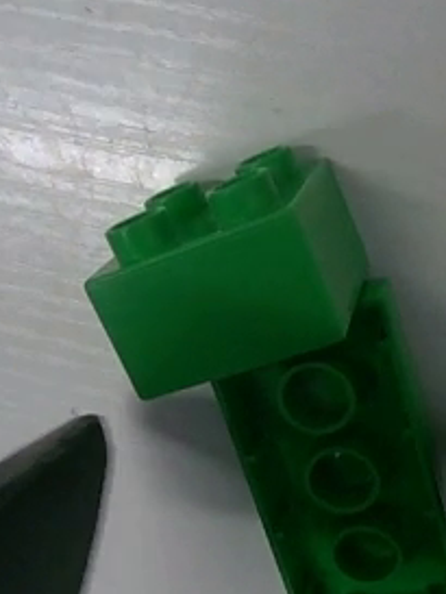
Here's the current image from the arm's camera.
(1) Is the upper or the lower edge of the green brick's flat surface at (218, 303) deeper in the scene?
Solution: The lower edge.
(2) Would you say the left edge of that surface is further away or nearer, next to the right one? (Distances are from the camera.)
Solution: Further away.
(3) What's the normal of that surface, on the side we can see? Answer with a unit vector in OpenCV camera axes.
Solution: x=-0.27, y=0.32, z=-0.91
